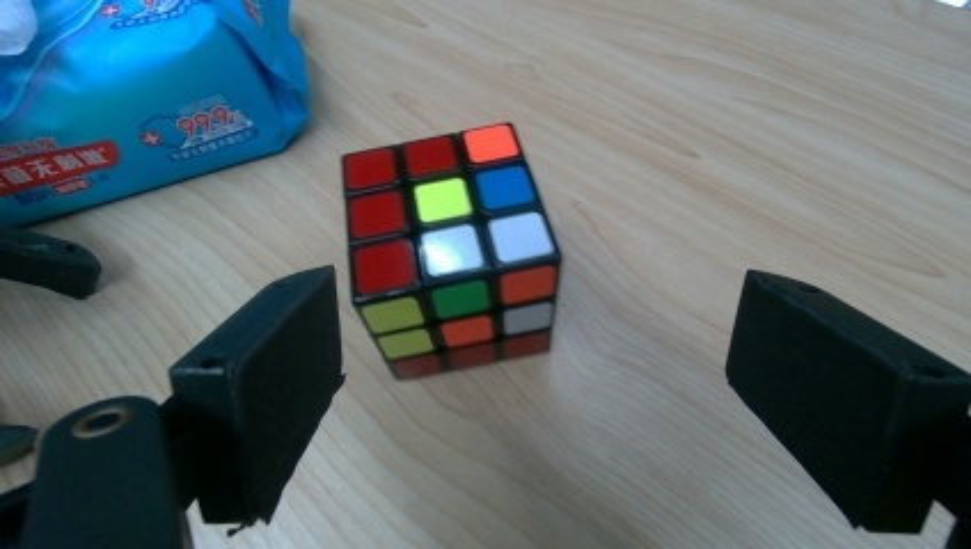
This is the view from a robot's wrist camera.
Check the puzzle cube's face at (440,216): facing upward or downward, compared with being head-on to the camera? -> Up
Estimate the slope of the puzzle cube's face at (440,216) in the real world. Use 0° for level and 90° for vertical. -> 1°
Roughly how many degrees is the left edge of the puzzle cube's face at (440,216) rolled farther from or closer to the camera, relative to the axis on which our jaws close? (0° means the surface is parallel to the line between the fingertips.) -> 4° farther
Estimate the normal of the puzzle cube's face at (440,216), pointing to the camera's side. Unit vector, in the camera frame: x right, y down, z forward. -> [-0.07, -0.53, -0.84]
